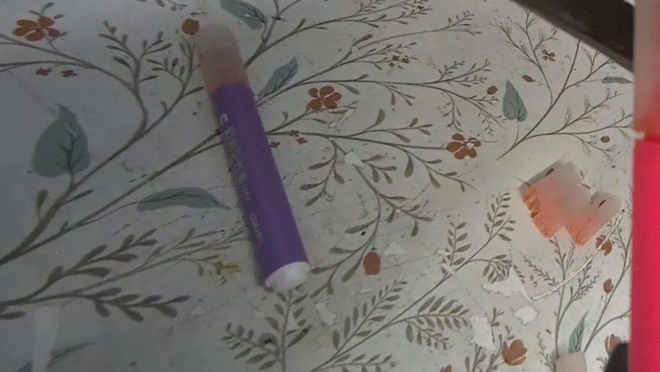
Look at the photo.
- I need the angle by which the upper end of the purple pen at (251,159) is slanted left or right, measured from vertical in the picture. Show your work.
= Ends: upper (208,24); lower (292,288)
Result: 18 deg left
